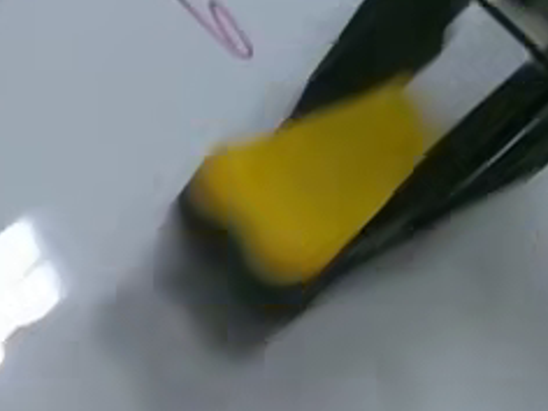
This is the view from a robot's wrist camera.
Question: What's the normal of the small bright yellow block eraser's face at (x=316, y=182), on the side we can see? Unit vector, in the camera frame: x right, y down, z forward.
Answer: (0.52, -0.52, -0.68)

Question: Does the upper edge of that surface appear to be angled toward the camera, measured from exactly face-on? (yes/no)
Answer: no

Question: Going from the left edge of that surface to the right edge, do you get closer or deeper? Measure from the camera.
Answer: deeper

